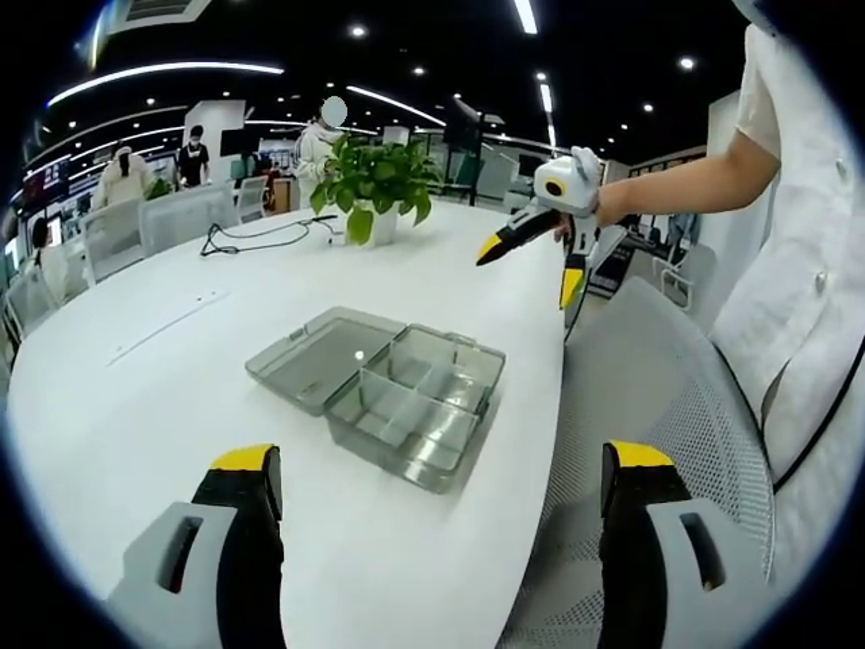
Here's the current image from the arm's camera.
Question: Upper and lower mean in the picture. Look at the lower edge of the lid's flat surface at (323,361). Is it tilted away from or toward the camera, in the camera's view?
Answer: Toward the camera

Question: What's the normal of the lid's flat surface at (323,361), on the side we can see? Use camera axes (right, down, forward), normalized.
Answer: x=0.08, y=-0.88, z=-0.47

